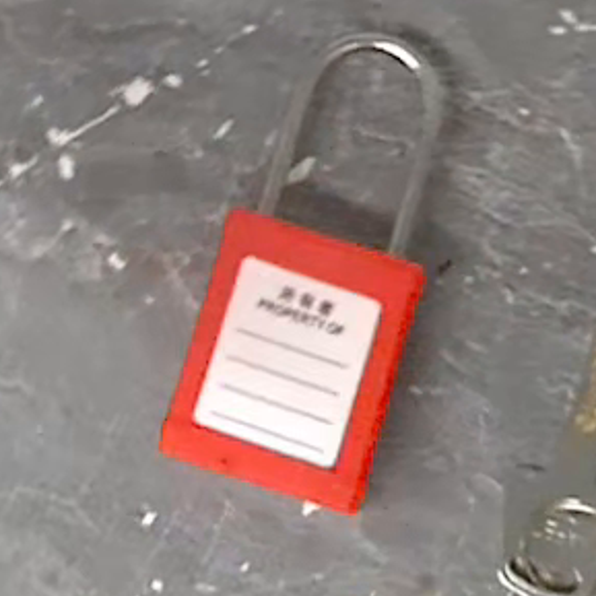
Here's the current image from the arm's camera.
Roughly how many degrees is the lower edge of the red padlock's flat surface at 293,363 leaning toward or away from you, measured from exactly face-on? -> 7 degrees toward me
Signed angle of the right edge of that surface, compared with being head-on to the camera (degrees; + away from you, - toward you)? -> -3
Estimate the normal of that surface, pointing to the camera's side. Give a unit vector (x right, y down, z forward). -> x=-0.05, y=-0.17, z=-0.99
